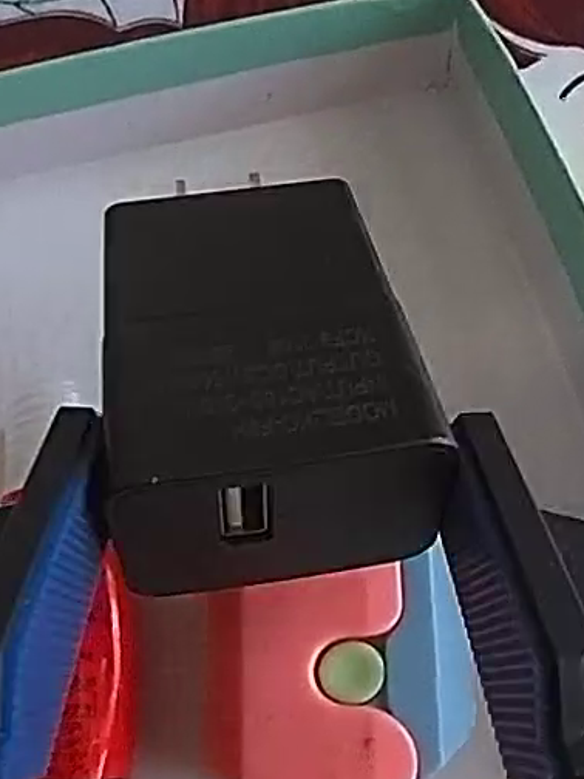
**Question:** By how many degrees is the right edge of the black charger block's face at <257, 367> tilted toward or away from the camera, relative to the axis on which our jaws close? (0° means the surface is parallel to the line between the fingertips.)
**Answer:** Toward the camera by 6°.

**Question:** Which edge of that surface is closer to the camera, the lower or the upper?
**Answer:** The lower edge.

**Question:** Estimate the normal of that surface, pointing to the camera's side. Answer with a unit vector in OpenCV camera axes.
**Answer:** x=-0.09, y=-0.61, z=-0.79

